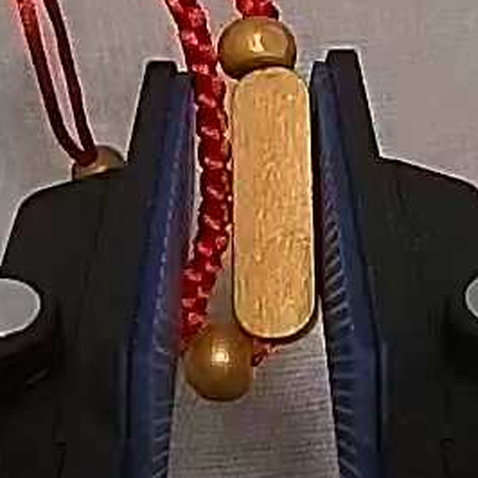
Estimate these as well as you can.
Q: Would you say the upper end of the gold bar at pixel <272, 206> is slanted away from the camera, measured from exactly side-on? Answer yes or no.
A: Yes
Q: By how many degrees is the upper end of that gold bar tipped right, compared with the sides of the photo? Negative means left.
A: -2
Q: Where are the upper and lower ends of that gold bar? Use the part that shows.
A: <267, 68> and <277, 344>
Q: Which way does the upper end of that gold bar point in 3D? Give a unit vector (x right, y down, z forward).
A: x=-0.02, y=-0.91, z=0.41
